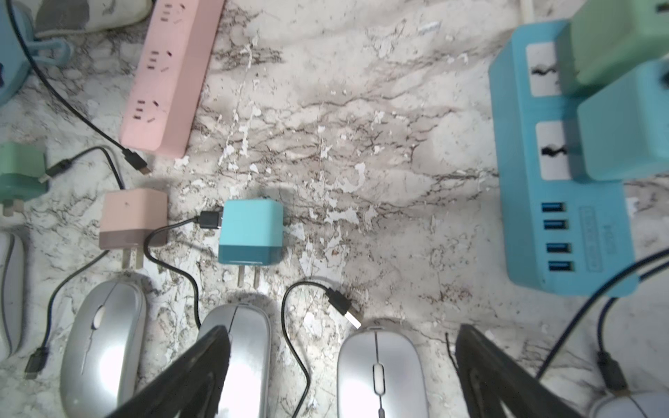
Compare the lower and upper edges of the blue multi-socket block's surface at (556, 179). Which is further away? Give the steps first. Normal (right, down, forward): [-0.14, -0.14, -0.98]
Result: Upper.
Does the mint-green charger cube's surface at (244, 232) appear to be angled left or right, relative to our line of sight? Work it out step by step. Normal (right, down, forward): [-0.11, -0.17, -0.98]
Result: Left.
